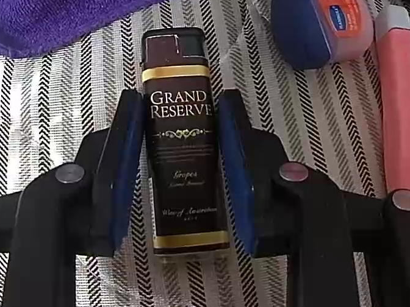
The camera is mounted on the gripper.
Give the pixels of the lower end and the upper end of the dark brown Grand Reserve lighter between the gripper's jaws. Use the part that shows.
x=193, y=253 and x=172, y=27
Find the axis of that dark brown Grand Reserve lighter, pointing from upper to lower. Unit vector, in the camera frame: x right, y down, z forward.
(0.11, 0.99, -0.13)
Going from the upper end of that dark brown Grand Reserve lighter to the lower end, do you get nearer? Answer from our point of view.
Yes.
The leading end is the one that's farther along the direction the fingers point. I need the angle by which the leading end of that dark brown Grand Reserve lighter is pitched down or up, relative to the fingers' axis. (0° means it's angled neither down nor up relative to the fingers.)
44 degrees up.
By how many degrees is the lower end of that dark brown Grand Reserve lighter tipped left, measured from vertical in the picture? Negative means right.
-5
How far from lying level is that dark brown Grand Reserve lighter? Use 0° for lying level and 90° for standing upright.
3 degrees.
